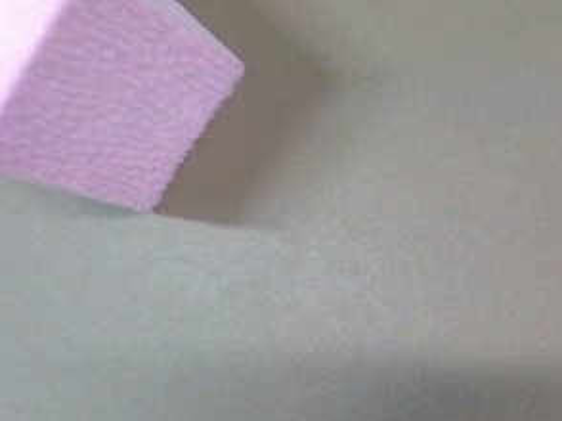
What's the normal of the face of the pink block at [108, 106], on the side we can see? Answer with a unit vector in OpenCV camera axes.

[0.62, 0.60, -0.50]

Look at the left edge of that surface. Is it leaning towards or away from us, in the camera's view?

towards us

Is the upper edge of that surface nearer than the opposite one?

yes

